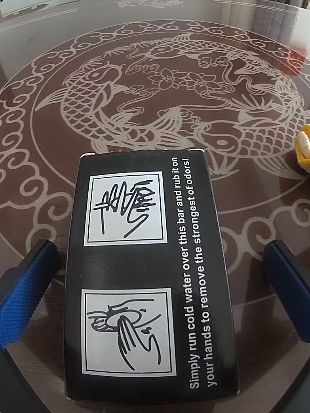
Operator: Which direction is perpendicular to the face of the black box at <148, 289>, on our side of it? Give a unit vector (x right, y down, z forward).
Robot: (-0.03, -0.46, -0.89)
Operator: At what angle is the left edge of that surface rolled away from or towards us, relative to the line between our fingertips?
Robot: 2 degrees away
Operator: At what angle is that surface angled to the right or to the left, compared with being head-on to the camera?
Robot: 3 degrees left
